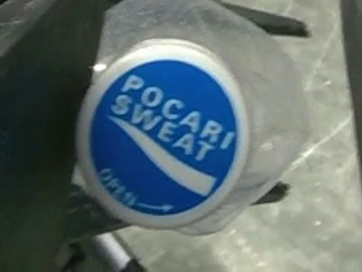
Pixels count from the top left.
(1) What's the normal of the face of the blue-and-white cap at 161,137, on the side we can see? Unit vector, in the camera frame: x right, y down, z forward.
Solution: (0.01, 0.16, -0.99)
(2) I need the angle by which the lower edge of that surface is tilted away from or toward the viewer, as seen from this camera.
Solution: Away by 9 degrees
